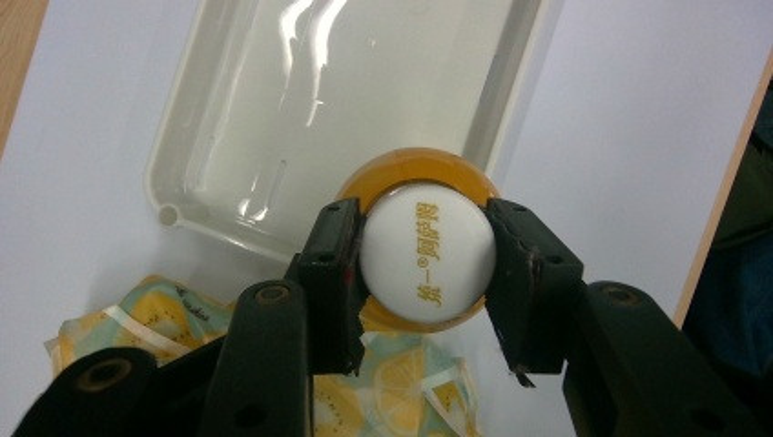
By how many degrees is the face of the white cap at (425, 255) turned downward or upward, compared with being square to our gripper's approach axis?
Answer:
17 degrees upward
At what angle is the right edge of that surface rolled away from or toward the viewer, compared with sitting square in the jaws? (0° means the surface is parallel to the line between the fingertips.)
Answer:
3 degrees toward the viewer
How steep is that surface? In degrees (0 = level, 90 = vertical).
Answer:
2 degrees
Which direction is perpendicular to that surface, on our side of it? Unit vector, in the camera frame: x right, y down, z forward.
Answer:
[-0.05, 0.00, -1.00]
